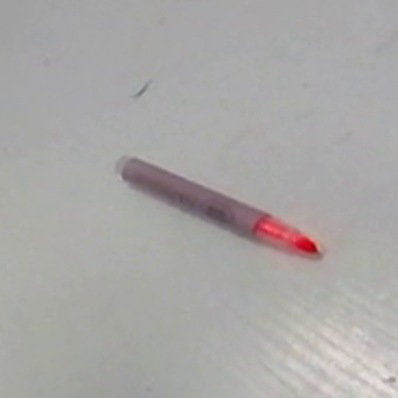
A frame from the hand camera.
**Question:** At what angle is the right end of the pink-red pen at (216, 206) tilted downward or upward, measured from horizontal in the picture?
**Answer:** Downward by 23°.

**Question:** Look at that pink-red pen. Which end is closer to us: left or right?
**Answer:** The right end.

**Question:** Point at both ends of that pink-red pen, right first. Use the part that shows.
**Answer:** (321, 252) and (118, 164)

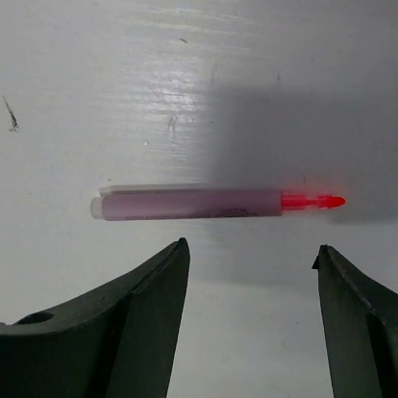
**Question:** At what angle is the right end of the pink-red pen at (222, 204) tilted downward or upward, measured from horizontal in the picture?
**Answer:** Upward by 1°.

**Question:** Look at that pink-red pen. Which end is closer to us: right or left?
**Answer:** The right end.

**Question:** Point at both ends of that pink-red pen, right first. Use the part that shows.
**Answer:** (344, 201) and (90, 206)

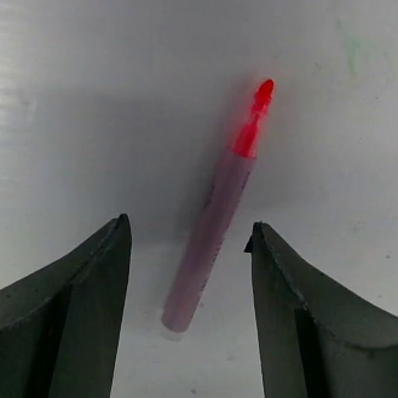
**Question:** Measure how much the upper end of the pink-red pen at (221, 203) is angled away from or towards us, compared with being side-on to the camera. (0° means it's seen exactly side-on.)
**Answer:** Towards us by 25°.

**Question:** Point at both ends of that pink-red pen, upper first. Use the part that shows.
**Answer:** (271, 79) and (169, 330)

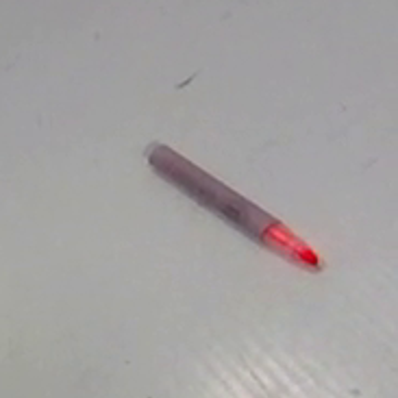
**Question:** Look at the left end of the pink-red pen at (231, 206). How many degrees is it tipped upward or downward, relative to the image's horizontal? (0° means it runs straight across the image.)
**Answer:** Upward by 34°.

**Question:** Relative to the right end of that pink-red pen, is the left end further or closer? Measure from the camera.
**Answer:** Further.

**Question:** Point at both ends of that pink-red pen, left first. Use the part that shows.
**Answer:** (146, 149) and (321, 265)

